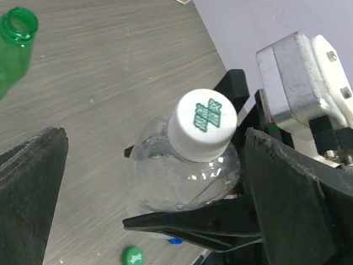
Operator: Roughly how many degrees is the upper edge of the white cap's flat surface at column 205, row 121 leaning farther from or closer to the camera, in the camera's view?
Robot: farther by 23 degrees
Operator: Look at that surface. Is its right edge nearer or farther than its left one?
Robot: farther
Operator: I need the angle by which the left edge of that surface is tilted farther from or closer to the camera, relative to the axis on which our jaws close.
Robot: closer by 6 degrees
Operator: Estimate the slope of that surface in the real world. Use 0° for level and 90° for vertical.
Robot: 35 degrees
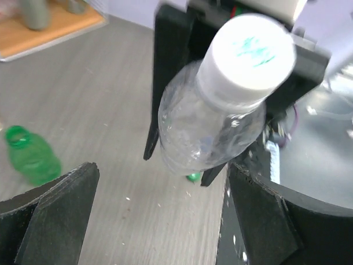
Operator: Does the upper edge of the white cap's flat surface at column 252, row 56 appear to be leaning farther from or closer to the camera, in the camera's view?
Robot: farther
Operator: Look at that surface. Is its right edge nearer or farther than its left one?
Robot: farther
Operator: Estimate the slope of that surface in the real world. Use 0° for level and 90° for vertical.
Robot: 25 degrees
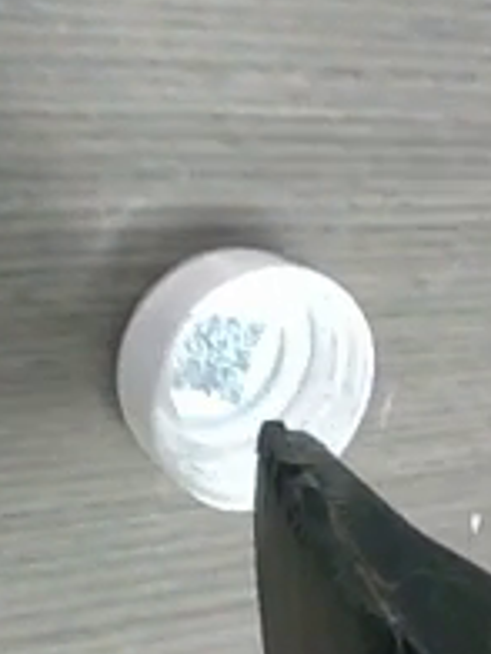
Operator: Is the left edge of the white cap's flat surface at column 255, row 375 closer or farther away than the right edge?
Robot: closer
